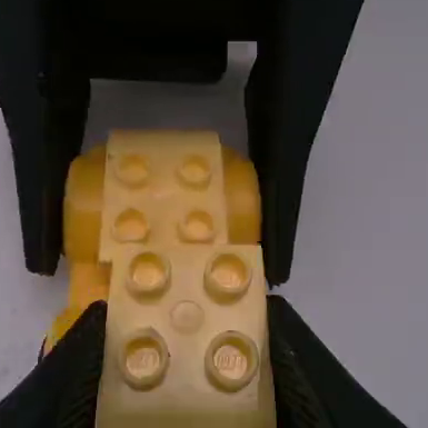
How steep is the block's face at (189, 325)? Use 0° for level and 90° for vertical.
4°
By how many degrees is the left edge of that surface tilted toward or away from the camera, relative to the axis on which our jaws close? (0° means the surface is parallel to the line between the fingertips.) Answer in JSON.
{"direction": "none", "degrees": 0}
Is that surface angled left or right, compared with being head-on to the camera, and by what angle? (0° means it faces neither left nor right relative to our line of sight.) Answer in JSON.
{"direction": "none", "degrees": 0}
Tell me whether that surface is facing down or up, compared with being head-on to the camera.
up
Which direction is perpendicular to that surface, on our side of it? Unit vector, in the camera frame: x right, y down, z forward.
x=0.05, y=-0.43, z=-0.90
